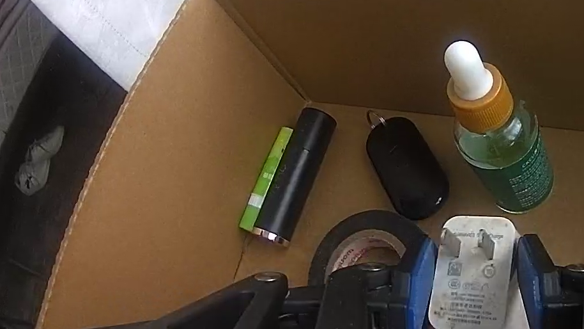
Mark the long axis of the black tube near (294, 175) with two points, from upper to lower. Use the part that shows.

(321, 110) and (269, 240)

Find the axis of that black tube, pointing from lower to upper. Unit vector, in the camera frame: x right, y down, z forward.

(0.39, -0.90, 0.20)

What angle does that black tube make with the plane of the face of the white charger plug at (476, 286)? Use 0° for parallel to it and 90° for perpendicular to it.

4 deg.

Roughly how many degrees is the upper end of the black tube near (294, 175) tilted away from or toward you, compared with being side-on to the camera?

11 deg away from me.

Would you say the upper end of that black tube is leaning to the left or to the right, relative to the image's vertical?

To the right.

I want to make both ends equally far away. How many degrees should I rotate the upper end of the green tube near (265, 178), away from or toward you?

Turn it 9 deg toward me.

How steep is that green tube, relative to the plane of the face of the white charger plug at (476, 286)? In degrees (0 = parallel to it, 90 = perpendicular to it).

4 deg.

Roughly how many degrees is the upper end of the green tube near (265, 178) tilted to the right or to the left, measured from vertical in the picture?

23 deg to the right.

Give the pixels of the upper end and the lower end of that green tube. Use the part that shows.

(288, 126) and (244, 231)

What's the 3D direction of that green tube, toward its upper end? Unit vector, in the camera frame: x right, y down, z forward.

(0.40, -0.90, 0.20)

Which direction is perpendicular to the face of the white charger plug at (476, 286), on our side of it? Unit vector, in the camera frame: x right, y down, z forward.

(-0.54, -0.47, -0.70)

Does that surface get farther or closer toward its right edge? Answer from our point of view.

Closer.

